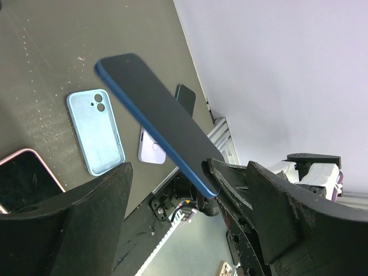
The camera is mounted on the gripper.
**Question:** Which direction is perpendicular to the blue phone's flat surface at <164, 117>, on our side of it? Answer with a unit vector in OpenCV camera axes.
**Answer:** x=0.73, y=-0.50, z=-0.47

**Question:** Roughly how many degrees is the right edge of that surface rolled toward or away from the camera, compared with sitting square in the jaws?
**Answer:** away from the camera by 48 degrees

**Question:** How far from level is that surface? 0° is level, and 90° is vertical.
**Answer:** 29 degrees

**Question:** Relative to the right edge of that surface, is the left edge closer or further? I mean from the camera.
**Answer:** closer

